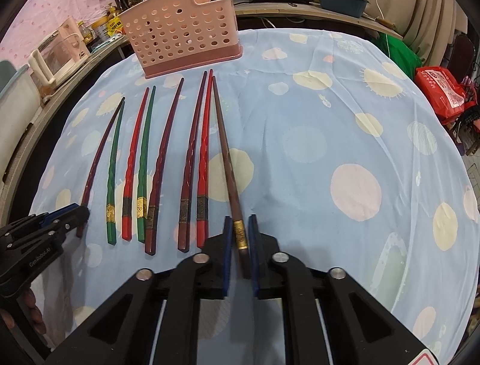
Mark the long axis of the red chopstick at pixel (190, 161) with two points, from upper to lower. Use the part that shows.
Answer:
(205, 71) and (183, 252)
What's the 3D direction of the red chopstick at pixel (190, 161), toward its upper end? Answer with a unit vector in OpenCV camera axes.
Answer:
x=-0.05, y=-0.88, z=0.48
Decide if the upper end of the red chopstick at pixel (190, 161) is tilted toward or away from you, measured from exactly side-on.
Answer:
Away.
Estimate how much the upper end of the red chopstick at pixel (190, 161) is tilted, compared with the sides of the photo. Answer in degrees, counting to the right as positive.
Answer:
7
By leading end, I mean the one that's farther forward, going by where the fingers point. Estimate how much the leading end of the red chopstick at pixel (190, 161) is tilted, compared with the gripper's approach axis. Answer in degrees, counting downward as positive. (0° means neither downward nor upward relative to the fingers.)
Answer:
-45
